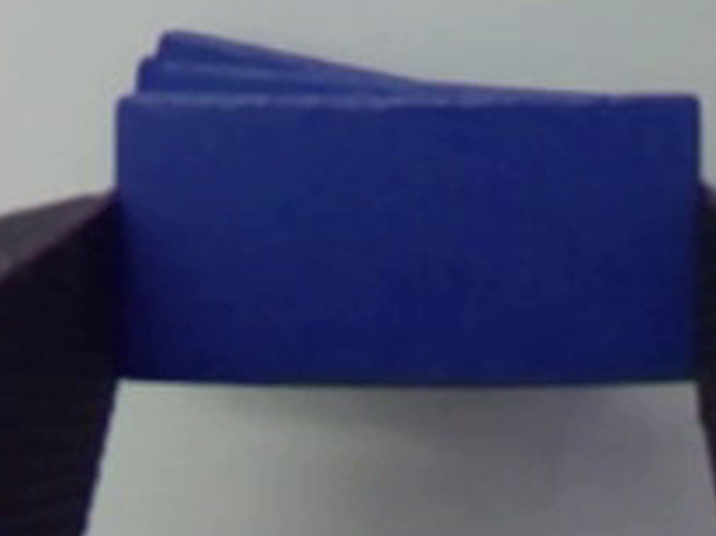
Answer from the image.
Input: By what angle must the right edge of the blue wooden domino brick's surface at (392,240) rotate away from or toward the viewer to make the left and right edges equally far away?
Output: Turn it 2 deg away from the viewer.
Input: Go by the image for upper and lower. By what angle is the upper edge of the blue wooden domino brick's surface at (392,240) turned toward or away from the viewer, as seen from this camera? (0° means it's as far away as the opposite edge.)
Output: 3 deg toward.
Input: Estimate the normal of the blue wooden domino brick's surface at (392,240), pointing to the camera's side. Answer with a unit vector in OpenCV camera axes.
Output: [-0.05, 0.07, -1.00]
